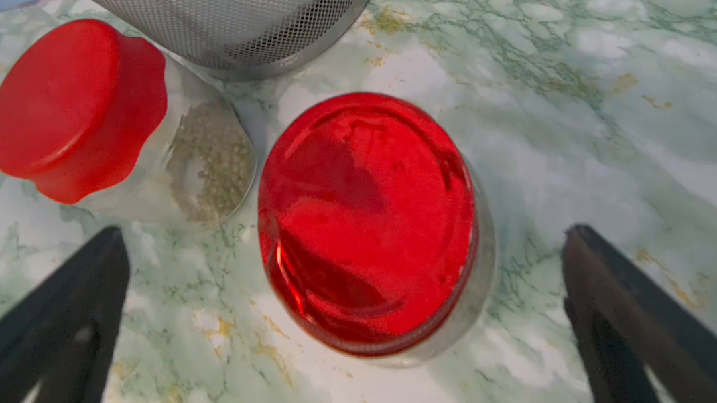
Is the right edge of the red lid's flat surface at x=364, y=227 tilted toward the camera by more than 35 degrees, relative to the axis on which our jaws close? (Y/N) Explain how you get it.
Normal (right, down, forward): (-0.19, -0.08, -0.98)
Line between the fingertips: (1.00, 0.00, 0.05)
Result: N

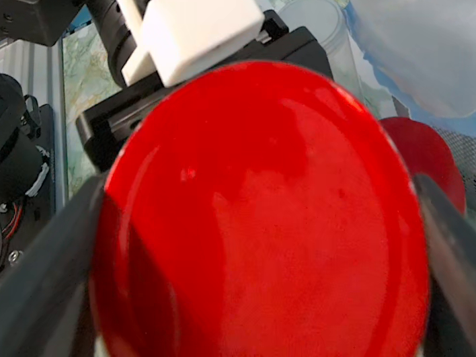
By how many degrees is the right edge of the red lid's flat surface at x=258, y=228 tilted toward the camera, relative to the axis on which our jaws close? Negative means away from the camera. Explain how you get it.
Normal (right, down, forward): (-0.07, -0.04, -1.00)
Line between the fingertips: (1.00, 0.01, -0.01)
Result: 3

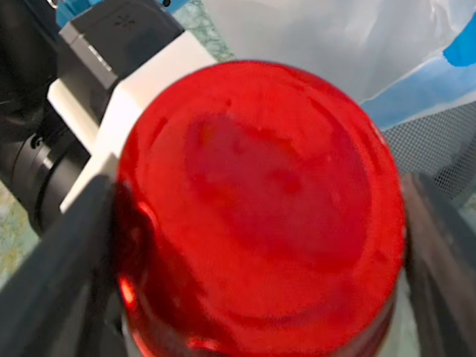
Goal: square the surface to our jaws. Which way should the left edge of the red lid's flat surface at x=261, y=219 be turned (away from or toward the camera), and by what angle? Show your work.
Normal (right, down, forward): (-0.02, -0.24, -0.97)
Line between the fingertips: (1.00, 0.01, -0.01)
Result: 0 degrees

